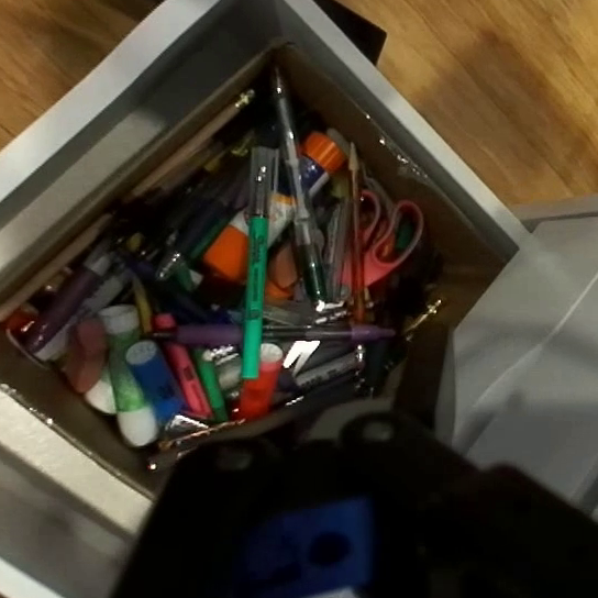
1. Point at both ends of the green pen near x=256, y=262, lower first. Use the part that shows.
x=249, y=378 and x=263, y=146
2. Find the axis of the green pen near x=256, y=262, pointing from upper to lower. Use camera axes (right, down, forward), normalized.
(-0.04, 1.00, -0.07)
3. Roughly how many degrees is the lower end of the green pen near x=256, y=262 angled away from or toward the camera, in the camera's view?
7° toward the camera.
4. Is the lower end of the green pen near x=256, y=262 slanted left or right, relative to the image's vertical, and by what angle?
3° left.
